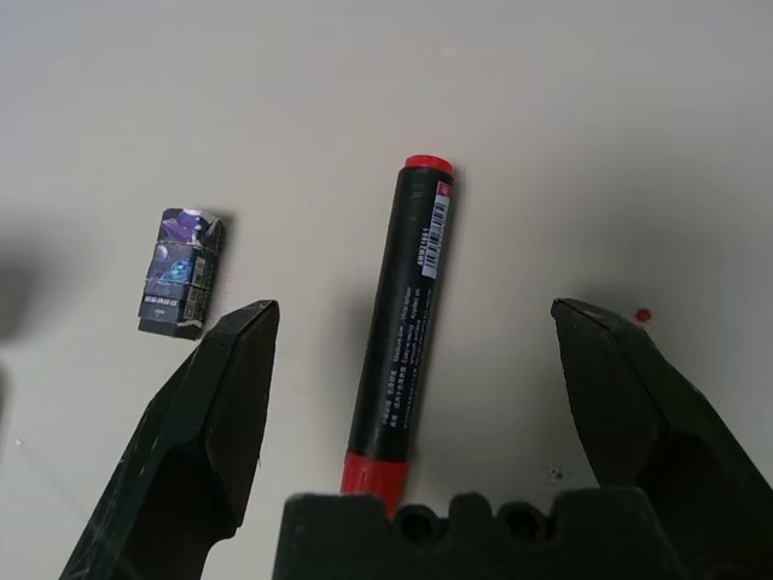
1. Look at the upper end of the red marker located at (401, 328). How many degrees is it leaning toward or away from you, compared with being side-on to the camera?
3° away
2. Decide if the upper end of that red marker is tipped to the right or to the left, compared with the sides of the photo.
right
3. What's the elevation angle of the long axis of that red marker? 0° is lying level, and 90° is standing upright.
2°
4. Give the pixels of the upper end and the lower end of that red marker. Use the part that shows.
(431, 155) and (369, 508)
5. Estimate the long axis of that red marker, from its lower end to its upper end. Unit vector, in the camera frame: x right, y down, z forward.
x=0.18, y=-0.98, z=0.11
